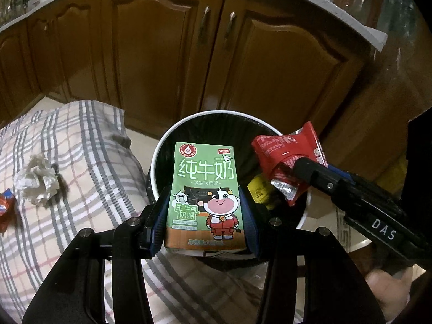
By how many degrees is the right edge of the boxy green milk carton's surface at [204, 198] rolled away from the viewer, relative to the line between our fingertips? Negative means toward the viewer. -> 4
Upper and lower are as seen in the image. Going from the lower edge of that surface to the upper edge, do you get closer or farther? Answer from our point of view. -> farther
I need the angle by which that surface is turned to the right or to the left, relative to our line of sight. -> right by 6 deg
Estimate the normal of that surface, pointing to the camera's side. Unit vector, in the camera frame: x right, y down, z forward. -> (0.14, -0.62, -0.78)
